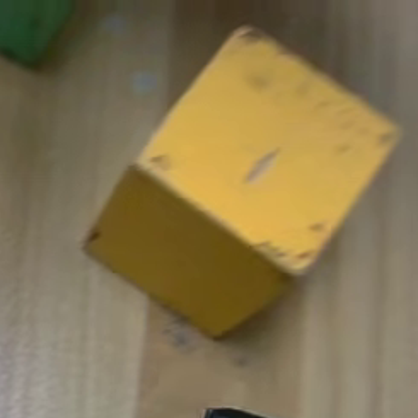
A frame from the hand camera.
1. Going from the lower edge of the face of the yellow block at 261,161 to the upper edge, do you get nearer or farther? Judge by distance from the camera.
farther
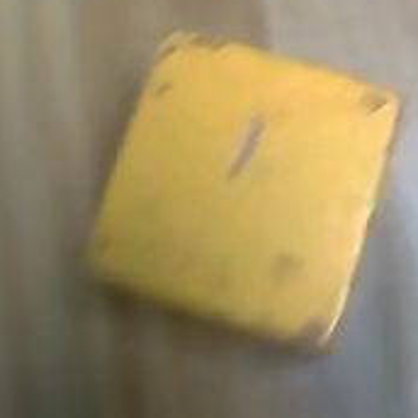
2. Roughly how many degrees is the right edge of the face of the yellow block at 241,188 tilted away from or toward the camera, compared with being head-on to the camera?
toward the camera by 5°
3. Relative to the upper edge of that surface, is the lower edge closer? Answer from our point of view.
yes
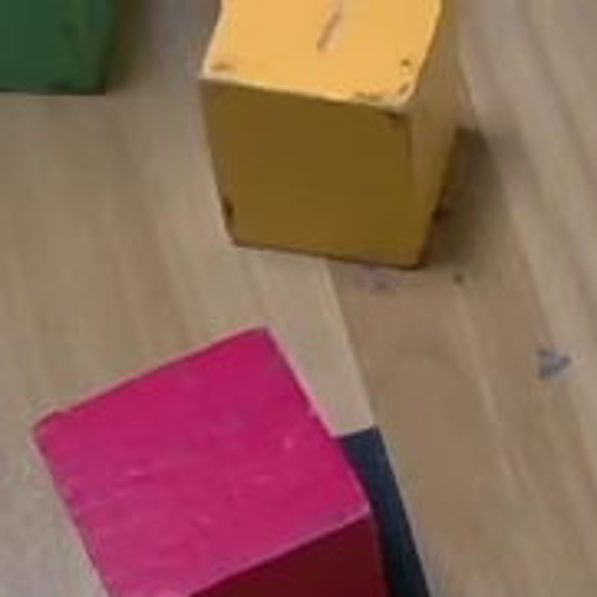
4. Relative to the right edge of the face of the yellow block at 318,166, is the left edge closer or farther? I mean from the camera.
farther
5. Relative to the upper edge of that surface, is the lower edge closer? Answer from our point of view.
no
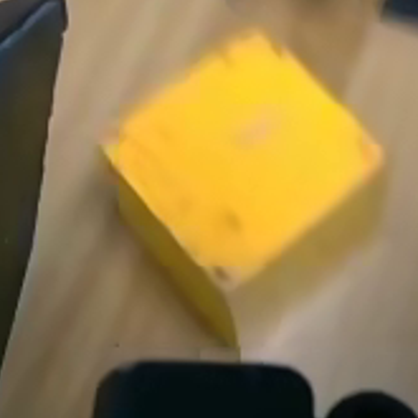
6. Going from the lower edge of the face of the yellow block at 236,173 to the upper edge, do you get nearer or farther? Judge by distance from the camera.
farther
